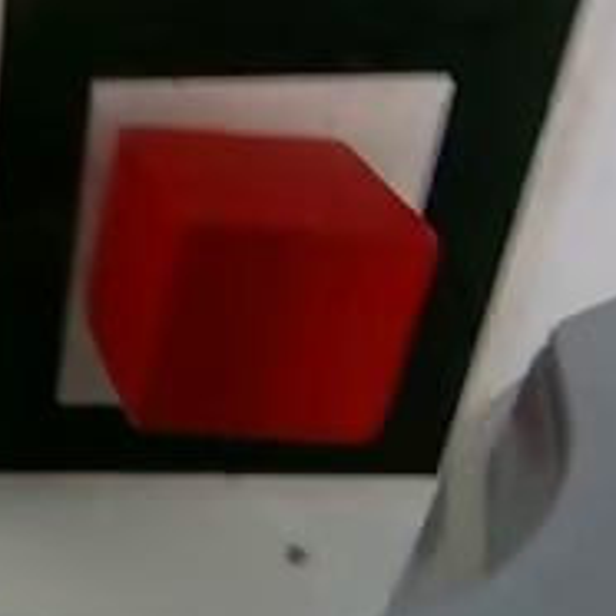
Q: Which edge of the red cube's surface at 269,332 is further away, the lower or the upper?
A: the lower edge
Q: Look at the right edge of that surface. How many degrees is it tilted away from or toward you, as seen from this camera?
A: 17° away from me
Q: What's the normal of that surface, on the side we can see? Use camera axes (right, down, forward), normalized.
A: (0.28, 0.46, -0.84)
